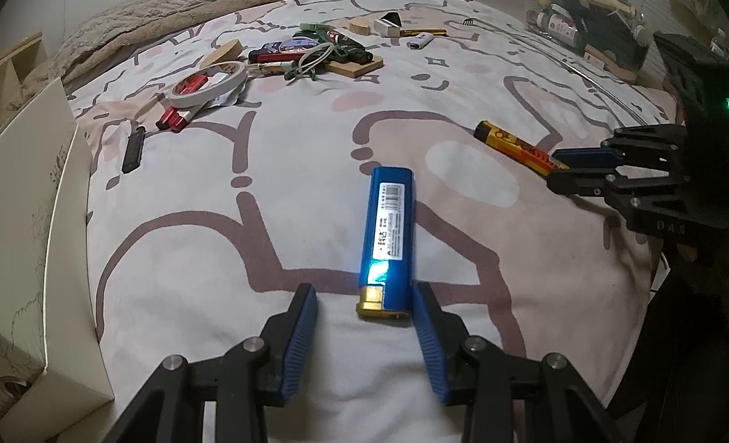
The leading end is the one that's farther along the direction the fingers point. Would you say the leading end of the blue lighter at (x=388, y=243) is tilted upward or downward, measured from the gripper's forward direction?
up
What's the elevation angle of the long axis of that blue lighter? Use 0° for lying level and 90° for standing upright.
1°
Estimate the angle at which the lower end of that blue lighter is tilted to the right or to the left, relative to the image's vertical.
left by 4°
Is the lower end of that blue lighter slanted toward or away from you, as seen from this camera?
toward
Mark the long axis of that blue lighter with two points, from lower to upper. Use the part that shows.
(x=381, y=318) and (x=393, y=167)
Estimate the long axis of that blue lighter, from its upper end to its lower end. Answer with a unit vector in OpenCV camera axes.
[-0.11, 0.82, -0.57]
